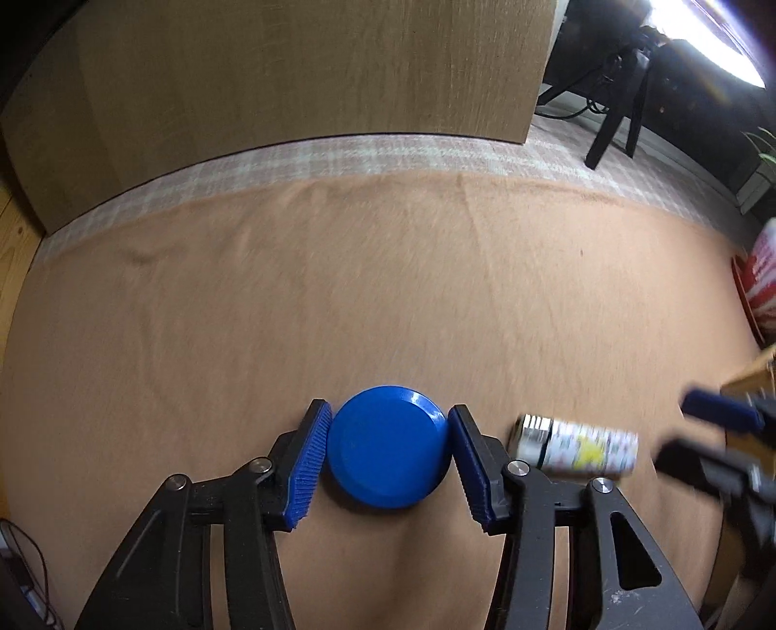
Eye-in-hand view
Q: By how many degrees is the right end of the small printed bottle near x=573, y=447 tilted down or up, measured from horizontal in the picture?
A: 10° down
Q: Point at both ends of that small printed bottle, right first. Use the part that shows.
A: x=636, y=457 and x=510, y=434
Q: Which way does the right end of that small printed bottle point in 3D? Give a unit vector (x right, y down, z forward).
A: (0.95, 0.28, -0.09)
